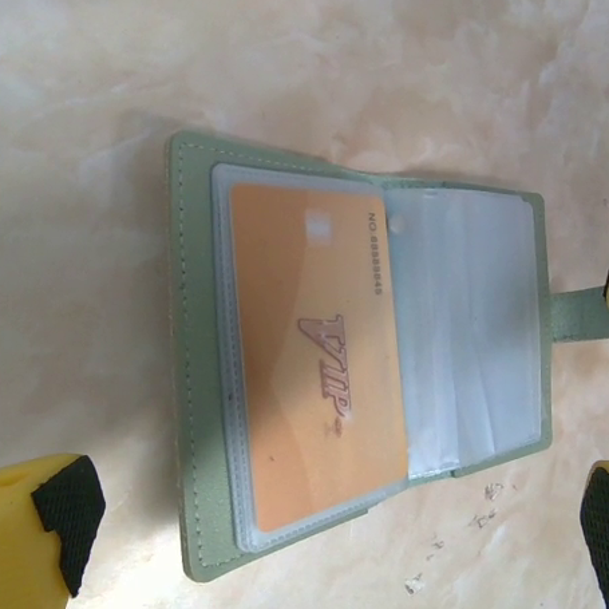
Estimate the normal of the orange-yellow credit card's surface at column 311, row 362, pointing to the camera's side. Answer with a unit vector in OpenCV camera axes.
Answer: (0.56, -0.04, -0.83)
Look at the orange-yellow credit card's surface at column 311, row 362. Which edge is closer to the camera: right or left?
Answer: The left edge.
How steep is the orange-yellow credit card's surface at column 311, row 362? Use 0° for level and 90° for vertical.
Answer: 3 deg.
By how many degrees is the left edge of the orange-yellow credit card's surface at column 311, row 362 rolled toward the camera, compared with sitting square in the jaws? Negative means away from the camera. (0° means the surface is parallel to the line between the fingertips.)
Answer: 37
